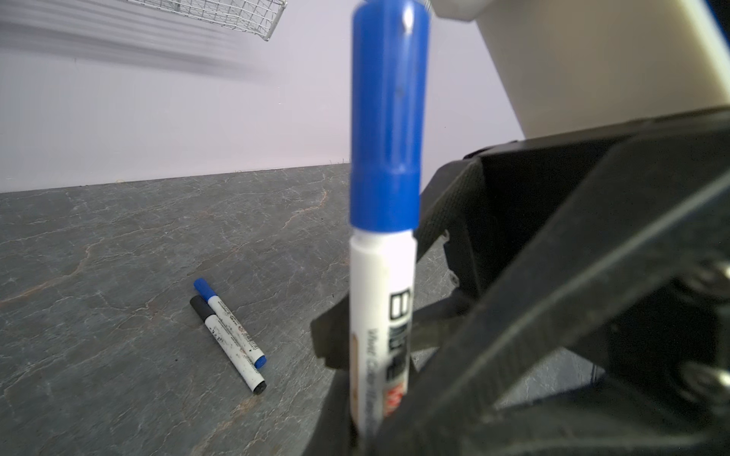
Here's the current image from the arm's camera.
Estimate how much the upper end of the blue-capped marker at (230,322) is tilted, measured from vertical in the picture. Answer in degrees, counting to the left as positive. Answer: 38
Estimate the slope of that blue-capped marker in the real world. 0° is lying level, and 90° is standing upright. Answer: 1 degree.
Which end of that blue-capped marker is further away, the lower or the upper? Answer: Upper.
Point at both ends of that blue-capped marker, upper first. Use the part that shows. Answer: (197,279) and (263,365)
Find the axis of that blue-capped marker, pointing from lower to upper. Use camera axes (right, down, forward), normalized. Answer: (-0.75, -0.55, 0.37)
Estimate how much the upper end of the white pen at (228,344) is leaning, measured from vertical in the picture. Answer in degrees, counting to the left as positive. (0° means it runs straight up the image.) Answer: 36
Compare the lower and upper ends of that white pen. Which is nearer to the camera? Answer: Lower.
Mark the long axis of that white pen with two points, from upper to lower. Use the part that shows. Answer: (194,296) and (262,391)
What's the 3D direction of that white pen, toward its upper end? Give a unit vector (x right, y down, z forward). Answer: (-0.74, -0.57, 0.36)
